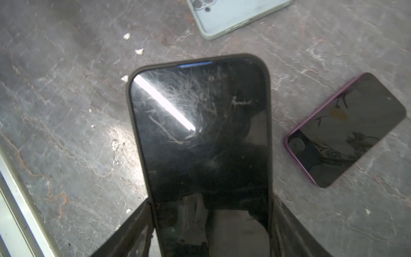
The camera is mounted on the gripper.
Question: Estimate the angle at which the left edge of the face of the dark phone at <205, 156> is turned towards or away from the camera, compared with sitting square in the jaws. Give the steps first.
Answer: Normal (right, down, forward): [-0.04, 0.20, -0.98]
Line between the fingertips: [1.00, 0.00, -0.03]
Result: Away by 1°

